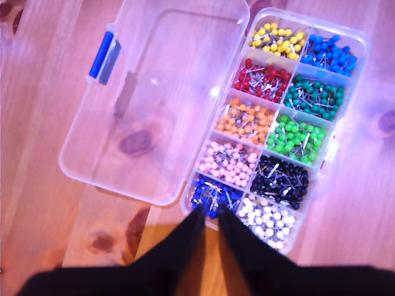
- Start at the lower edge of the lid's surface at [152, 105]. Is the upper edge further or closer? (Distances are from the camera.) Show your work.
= Normal (right, down, forward): x=-0.19, y=-0.10, z=-0.98
Result: further
